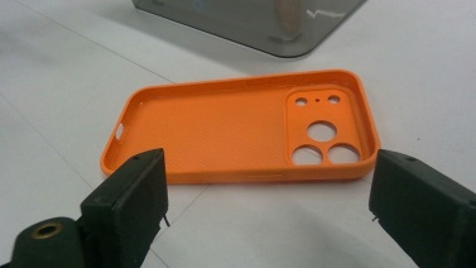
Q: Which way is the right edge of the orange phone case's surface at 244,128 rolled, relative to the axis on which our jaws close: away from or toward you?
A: toward
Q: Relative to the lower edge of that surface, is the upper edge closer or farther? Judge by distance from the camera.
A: farther
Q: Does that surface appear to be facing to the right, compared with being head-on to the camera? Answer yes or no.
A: no
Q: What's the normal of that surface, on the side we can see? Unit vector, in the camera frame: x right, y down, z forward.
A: x=-0.16, y=-0.63, z=-0.76
